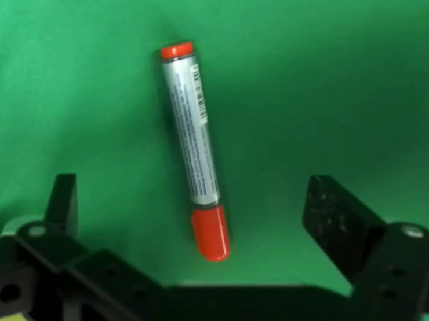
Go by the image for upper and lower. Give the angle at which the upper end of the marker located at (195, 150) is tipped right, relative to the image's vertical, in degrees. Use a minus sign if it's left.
-10
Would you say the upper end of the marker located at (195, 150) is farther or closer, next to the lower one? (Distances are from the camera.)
Closer.
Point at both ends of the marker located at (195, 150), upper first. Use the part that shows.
(177, 43) and (214, 261)
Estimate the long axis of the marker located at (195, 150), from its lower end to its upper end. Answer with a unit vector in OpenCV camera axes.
[-0.14, -0.91, -0.38]
